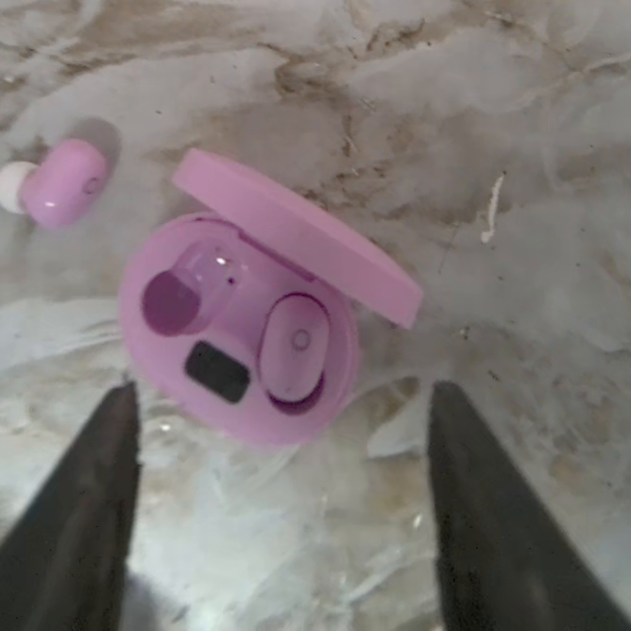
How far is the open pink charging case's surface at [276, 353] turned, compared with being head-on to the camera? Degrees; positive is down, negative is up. 23
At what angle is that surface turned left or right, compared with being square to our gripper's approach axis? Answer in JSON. {"direction": "left", "degrees": 1}
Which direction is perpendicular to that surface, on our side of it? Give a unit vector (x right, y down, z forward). (0.04, 0.35, -0.94)
